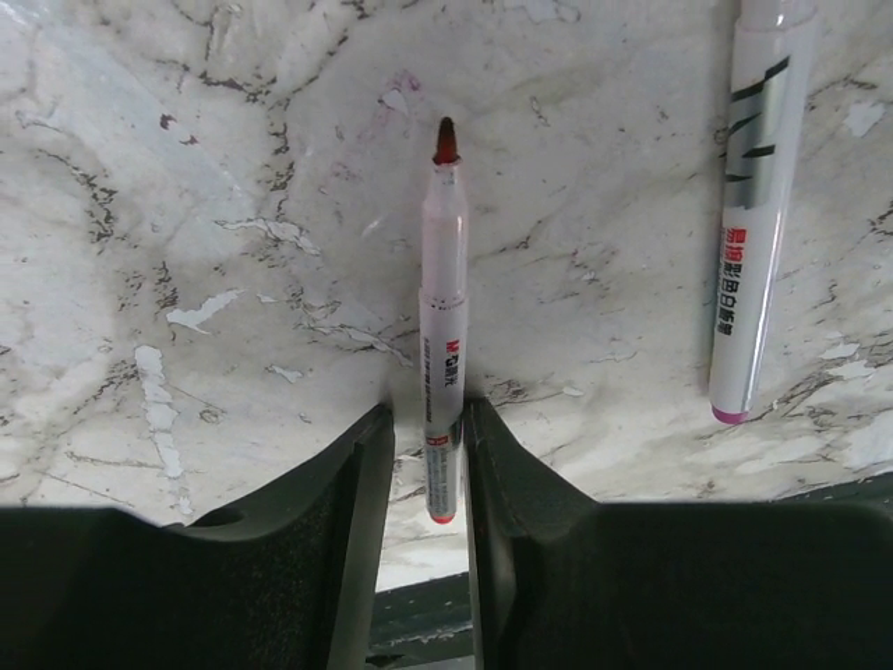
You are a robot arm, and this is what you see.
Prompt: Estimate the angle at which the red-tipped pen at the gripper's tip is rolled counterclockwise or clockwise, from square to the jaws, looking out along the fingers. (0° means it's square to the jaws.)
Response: 1° clockwise

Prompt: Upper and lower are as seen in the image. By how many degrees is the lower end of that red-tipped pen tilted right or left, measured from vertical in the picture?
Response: 1° left

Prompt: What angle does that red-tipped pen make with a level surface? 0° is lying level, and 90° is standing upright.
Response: 4°

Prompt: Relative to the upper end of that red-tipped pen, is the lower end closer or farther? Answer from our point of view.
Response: farther

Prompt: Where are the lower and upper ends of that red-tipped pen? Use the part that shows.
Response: [440, 522] and [447, 117]

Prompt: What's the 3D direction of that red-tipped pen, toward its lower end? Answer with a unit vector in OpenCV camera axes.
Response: (-0.01, 0.73, 0.69)

